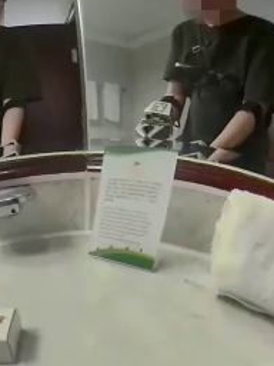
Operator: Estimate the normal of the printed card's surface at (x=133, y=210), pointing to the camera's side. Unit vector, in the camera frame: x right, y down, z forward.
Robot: (-0.26, -0.26, -0.93)
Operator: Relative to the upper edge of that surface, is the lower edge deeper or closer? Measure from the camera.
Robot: closer
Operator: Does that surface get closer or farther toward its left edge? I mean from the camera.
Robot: farther
